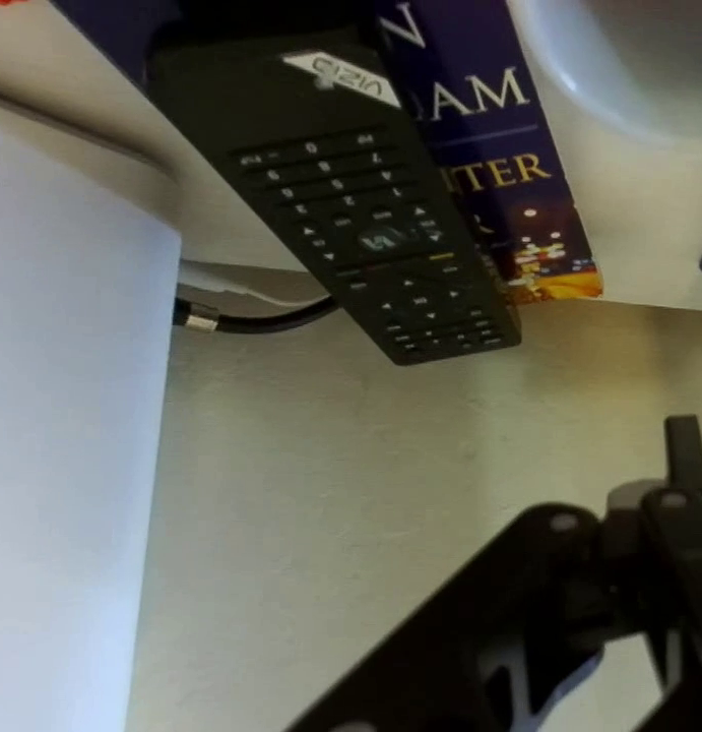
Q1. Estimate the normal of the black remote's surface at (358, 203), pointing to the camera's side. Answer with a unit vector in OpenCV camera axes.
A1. [-0.01, 0.90, -0.44]

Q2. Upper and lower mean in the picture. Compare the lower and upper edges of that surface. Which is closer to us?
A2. Upper

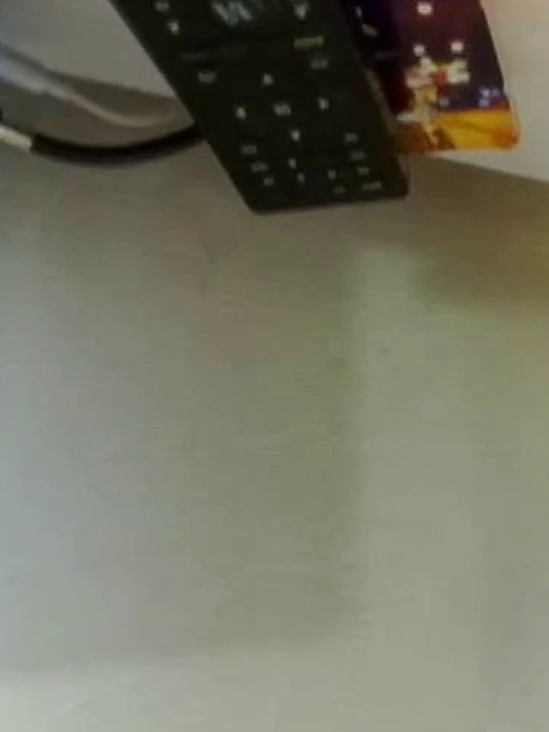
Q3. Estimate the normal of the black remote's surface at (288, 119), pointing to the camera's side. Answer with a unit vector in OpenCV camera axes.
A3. [-0.03, 0.89, -0.45]

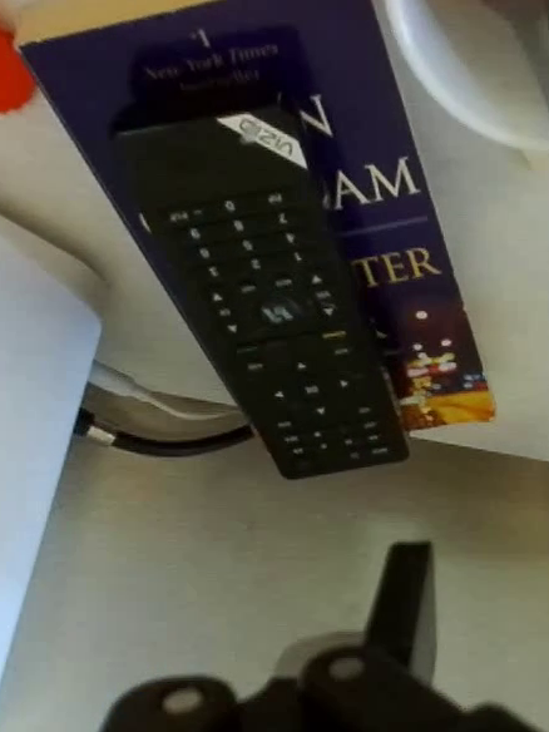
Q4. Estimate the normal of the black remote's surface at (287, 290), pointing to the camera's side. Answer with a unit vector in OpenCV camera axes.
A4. [-0.07, 0.69, -0.72]

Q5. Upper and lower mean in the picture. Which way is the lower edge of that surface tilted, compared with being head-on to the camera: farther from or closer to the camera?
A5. Farther

